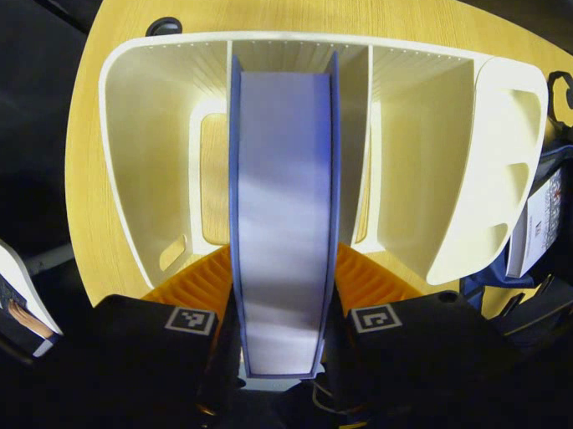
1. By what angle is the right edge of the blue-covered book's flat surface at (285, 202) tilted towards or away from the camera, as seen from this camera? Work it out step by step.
Normal (right, down, forward): (0.01, 0.23, -0.97)
Result: 0°
